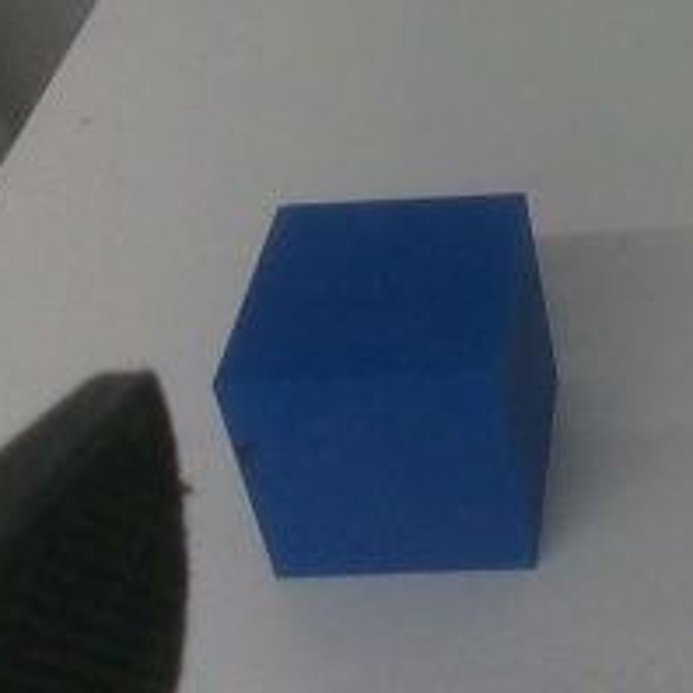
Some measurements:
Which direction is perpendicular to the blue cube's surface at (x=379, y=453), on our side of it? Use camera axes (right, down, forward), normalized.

x=-0.14, y=0.71, z=-0.69

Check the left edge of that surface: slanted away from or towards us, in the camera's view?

Away from us

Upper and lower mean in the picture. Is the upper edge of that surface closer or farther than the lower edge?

Closer

